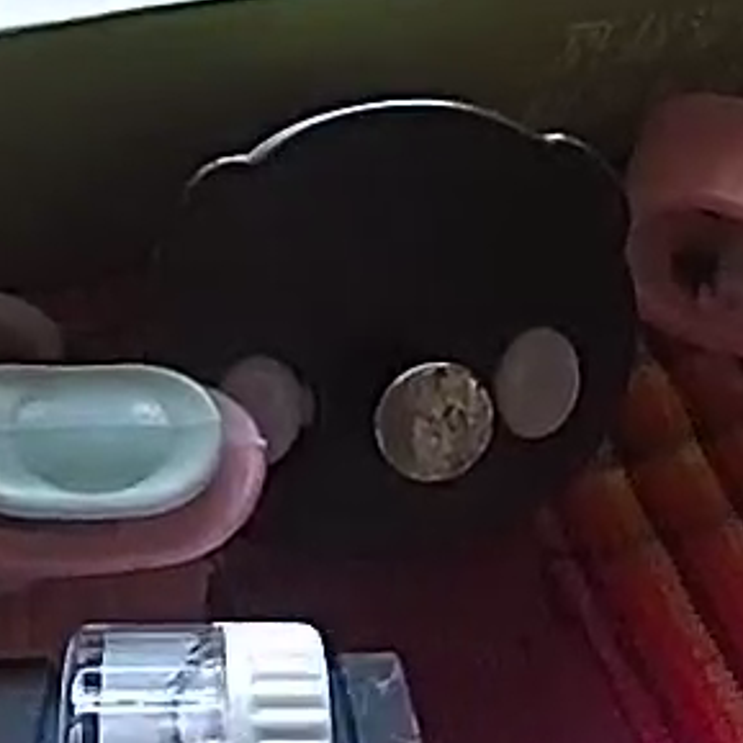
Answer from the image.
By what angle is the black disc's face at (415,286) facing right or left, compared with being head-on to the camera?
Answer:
24 degrees right
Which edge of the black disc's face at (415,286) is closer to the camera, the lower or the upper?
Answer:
the upper edge
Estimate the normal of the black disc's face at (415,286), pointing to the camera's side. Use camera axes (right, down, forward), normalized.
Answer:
x=0.38, y=0.22, z=-0.90
